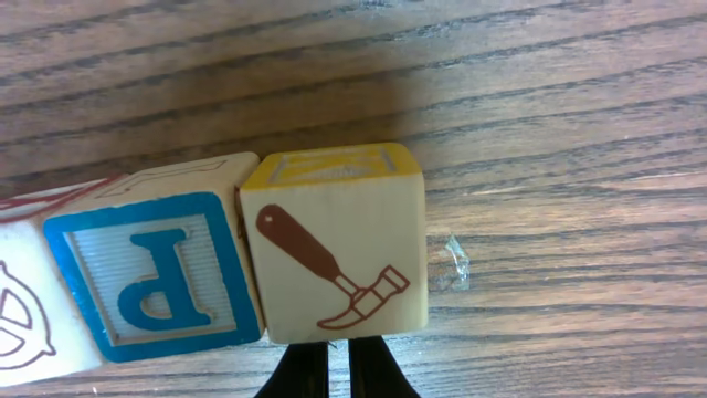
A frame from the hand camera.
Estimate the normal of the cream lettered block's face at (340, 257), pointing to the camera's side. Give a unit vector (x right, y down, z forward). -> [0.05, 0.31, -0.95]
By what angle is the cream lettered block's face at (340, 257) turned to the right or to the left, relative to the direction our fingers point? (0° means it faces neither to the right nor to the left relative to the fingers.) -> 3 degrees to the right
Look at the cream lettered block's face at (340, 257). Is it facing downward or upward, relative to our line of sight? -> Downward
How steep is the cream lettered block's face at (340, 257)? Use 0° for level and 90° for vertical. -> 1 degree
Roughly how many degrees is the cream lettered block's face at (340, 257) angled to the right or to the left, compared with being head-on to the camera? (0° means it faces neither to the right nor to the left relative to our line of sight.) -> 1 degree to the right
